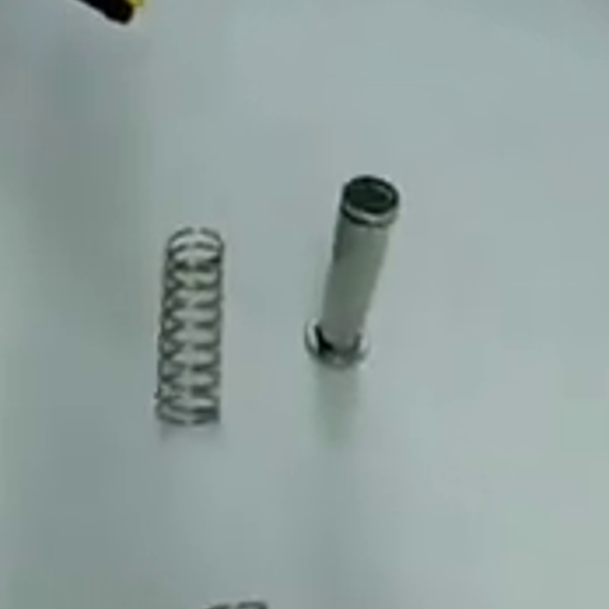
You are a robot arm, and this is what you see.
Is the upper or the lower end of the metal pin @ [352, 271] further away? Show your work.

Ends: lower [329, 365]; upper [375, 177]
Axis, upper to lower (right, down, forward): x=-0.09, y=0.54, z=0.84
Result: the lower end

